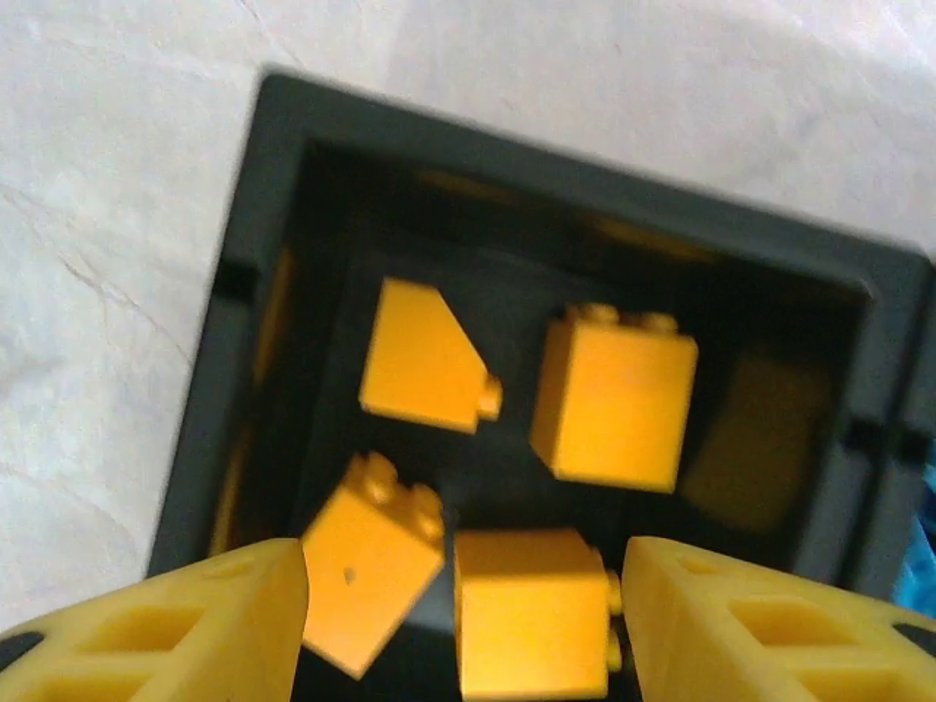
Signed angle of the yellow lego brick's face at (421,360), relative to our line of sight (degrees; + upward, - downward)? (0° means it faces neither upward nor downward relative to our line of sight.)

-6

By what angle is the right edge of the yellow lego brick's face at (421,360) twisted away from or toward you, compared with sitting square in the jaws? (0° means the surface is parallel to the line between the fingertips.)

6 deg away

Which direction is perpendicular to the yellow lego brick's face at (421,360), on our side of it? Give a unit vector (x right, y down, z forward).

x=0.13, y=0.08, z=-0.99

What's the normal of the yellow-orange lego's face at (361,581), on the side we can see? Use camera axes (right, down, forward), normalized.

x=0.10, y=0.07, z=-0.99

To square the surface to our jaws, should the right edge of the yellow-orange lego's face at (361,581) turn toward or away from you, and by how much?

turn it 5 deg toward me

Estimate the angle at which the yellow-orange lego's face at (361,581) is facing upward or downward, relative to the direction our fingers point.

22 deg up

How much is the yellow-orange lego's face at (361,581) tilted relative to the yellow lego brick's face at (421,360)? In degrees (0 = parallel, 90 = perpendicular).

2 deg

